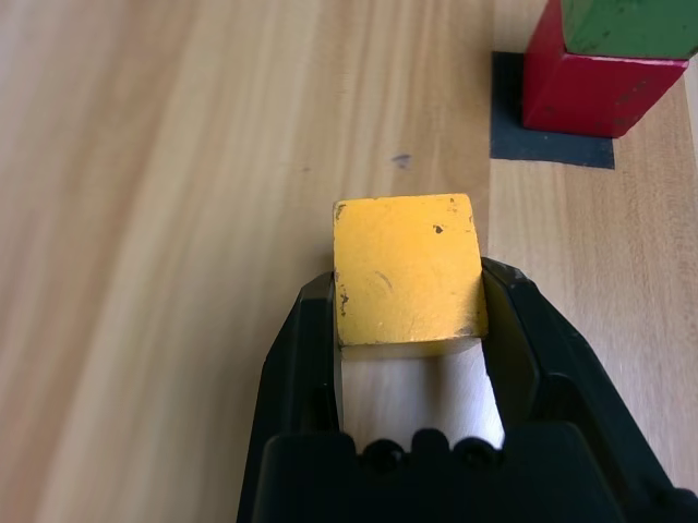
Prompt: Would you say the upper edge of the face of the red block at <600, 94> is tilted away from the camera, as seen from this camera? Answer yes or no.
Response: No.

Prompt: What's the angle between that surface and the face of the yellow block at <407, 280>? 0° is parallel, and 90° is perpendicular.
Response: 84°.

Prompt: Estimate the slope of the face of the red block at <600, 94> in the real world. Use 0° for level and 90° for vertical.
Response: 86°.

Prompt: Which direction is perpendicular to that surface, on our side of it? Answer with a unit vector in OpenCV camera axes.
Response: x=-0.18, y=0.91, z=-0.37

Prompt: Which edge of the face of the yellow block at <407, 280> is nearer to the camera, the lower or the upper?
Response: Lower.

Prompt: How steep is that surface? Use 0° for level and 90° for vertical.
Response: 4°.

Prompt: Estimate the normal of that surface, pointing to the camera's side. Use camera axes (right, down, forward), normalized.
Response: x=-0.07, y=-0.29, z=-0.95

